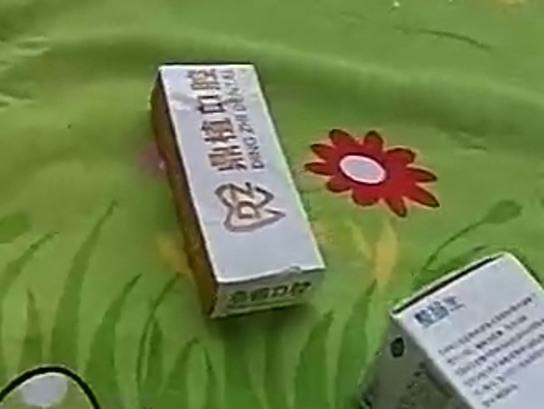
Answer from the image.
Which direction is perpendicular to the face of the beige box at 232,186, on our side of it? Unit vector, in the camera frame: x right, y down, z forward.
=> (0.16, -0.63, -0.76)
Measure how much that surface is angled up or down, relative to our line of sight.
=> Up by 41 degrees
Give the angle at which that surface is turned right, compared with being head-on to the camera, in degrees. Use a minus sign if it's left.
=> 10
